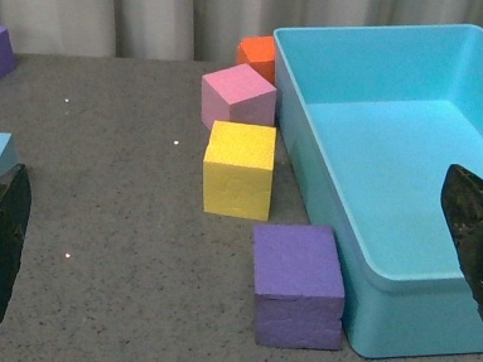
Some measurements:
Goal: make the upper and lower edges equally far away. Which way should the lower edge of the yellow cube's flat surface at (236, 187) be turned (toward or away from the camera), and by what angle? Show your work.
Normal (right, down, forward): x=-0.14, y=0.67, z=-0.73
Result: Turn it 43° toward the camera
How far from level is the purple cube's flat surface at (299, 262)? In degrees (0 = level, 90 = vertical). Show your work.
Normal (right, down, forward): x=0.04, y=-0.72, z=-0.69
Up: x=0.06, y=-0.72, z=-0.69
Result: 1°
